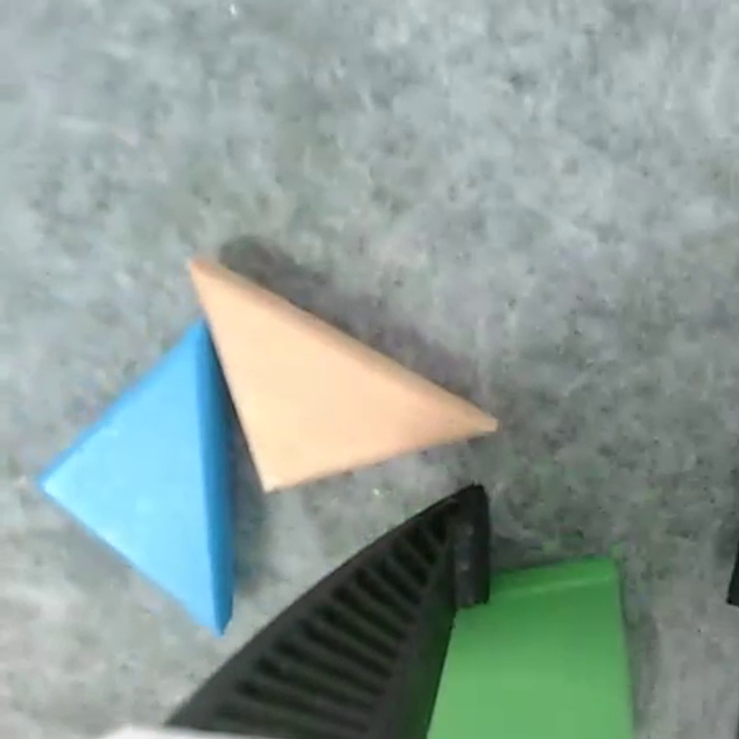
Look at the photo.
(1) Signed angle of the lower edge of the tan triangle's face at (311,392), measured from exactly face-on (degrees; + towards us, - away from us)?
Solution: -11
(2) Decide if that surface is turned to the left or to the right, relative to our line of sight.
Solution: left
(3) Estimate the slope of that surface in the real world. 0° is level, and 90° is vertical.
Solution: 2°
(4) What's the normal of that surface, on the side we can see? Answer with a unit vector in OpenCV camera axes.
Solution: x=-0.14, y=0.16, z=-0.98
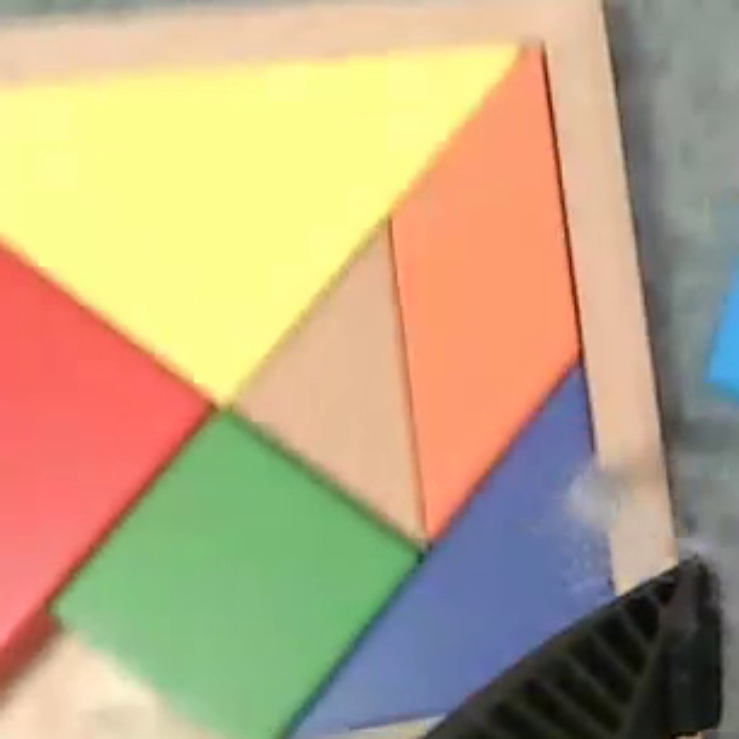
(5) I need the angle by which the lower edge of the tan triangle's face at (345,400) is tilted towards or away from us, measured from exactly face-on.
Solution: 8° towards
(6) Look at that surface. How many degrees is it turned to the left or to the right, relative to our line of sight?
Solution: 13° left
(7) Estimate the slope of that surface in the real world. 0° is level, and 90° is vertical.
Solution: 2°
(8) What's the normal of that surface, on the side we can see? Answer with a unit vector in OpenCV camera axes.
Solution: x=-0.20, y=-0.16, z=-0.97
